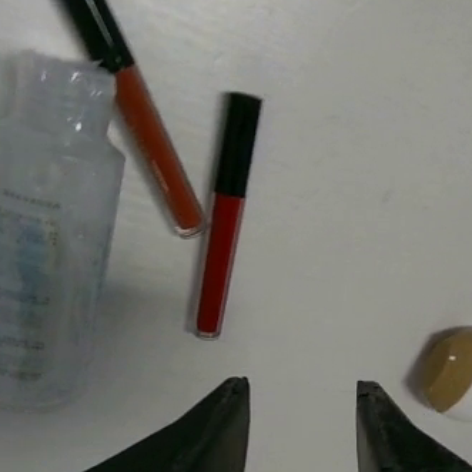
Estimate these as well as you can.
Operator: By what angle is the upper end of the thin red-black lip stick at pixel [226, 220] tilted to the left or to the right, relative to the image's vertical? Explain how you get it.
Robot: Ends: upper [246, 94]; lower [207, 339]
Result: 9° right
